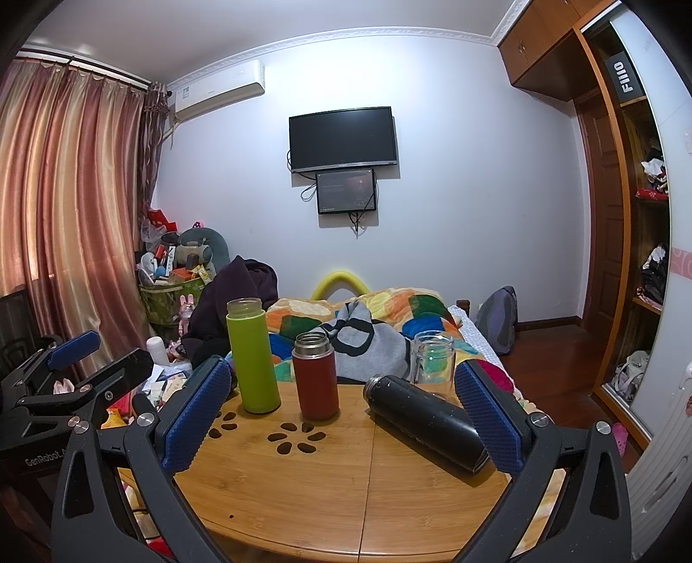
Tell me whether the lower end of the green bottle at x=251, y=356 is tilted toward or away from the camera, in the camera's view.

Away.

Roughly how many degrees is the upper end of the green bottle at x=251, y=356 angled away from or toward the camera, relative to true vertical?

Away by 1 degree.

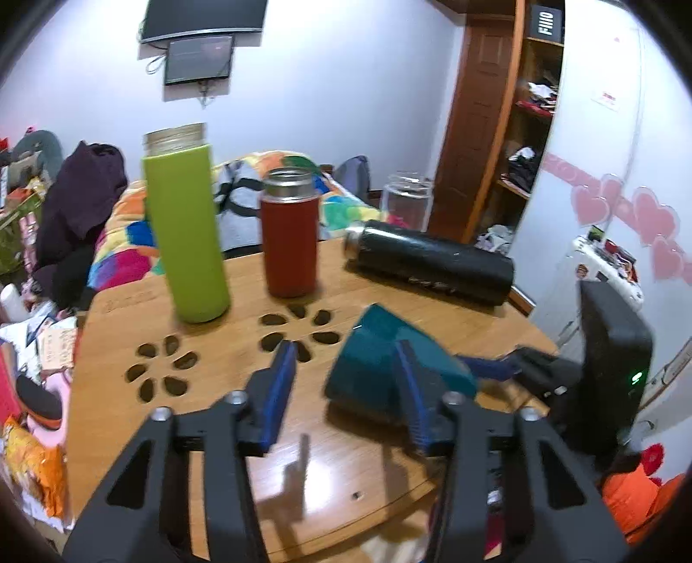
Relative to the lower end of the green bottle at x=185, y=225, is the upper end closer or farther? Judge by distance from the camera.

Closer.

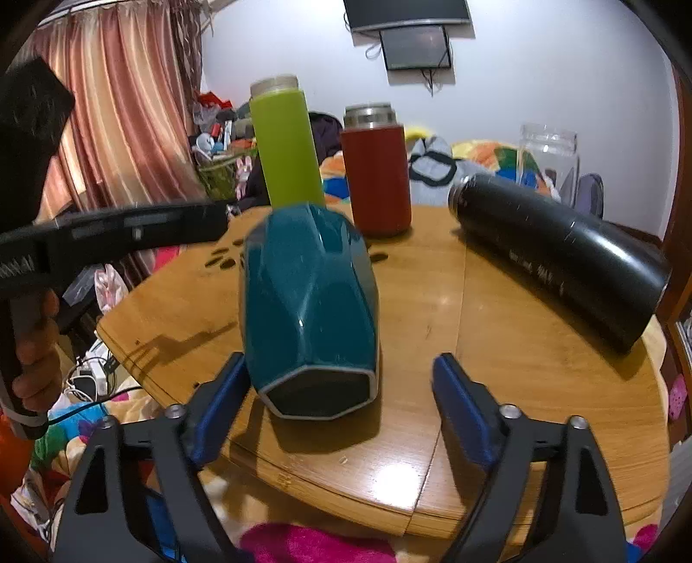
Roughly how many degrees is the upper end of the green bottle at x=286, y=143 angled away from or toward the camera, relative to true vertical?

0 degrees.

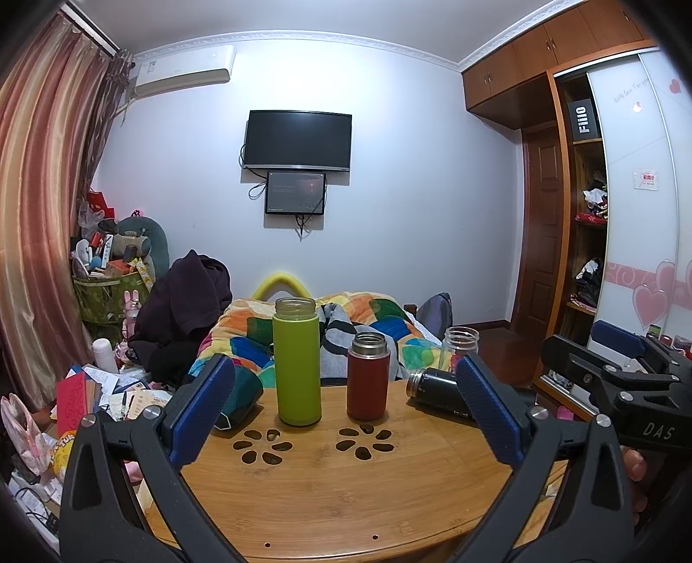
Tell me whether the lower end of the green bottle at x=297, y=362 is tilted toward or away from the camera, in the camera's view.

Away.

